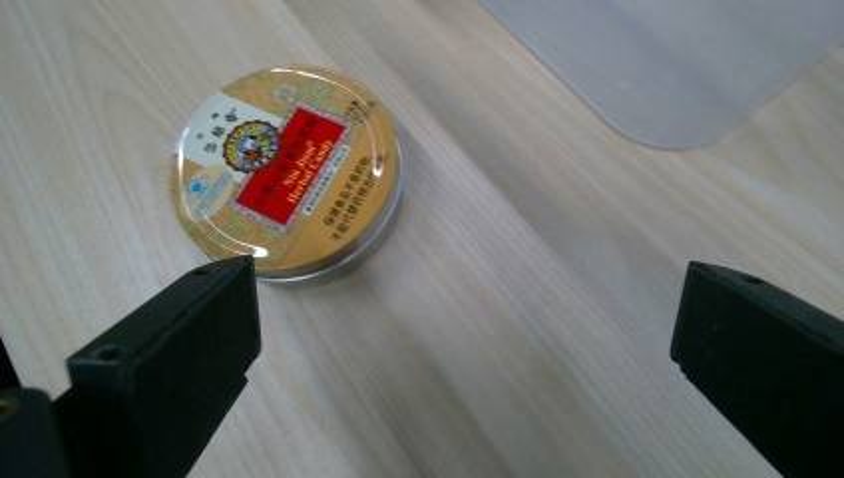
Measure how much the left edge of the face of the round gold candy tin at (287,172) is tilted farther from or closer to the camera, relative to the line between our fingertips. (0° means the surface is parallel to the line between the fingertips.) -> Farther from the camera by 3°.
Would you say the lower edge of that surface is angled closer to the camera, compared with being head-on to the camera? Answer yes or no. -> Yes.
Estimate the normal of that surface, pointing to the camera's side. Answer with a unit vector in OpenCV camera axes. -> [-0.04, -0.32, -0.95]
